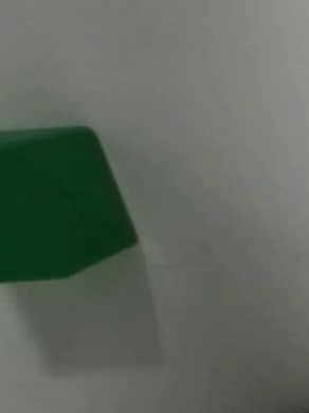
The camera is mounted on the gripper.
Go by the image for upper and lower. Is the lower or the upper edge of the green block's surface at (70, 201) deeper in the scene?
upper
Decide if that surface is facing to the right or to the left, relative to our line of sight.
right
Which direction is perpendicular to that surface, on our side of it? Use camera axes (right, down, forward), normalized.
x=0.85, y=-0.12, z=-0.52
